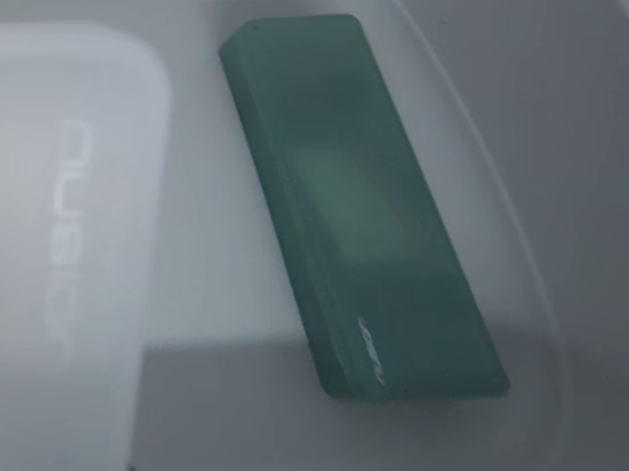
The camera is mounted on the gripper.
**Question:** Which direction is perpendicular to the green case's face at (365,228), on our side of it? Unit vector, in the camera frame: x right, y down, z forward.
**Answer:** [0.56, -0.22, -0.80]

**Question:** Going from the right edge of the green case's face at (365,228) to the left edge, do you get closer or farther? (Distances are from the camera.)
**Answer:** Closer.

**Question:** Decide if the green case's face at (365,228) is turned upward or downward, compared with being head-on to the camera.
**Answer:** Up.

